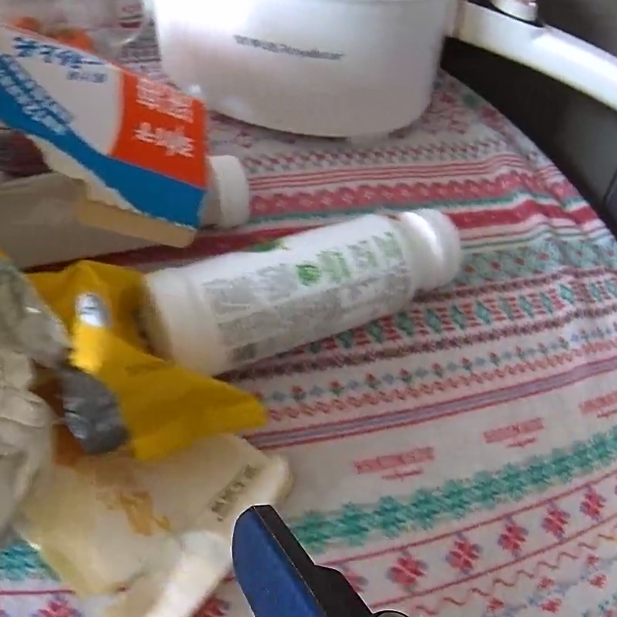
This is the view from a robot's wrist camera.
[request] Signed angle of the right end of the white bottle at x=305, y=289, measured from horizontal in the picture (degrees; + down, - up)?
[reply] -19
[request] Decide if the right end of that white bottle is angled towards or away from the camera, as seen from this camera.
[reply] Away from the camera.
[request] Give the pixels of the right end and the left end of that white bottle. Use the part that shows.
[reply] x=459, y=236 and x=148, y=341
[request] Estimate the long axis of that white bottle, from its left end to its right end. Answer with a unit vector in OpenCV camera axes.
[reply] x=0.84, y=-0.29, z=0.45
